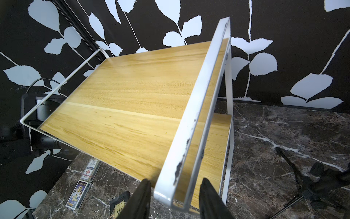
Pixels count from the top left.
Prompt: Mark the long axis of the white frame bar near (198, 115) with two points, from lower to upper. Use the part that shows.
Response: (169, 206) and (230, 17)

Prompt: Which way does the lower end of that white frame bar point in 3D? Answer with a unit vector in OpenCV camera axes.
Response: [-0.37, 0.78, -0.50]

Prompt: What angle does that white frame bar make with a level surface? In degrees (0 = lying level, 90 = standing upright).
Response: 0°

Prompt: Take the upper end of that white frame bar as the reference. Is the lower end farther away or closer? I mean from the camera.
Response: closer

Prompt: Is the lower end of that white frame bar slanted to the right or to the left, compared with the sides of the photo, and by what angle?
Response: left by 18°

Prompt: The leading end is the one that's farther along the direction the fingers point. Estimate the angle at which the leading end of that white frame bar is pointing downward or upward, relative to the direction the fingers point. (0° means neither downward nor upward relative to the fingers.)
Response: up by 33°

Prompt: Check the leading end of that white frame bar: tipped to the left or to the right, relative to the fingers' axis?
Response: right

